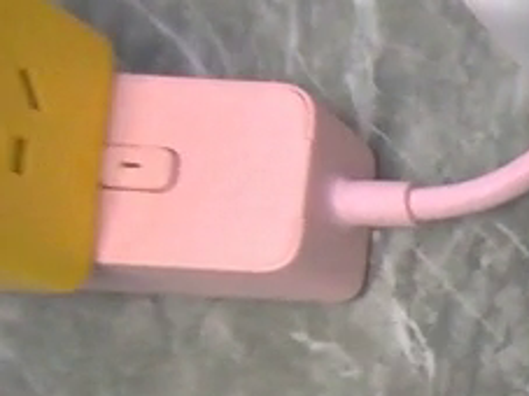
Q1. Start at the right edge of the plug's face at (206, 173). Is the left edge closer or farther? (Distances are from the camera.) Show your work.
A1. Normal (right, down, forward): x=-0.53, y=-0.35, z=-0.77
Result: Farther

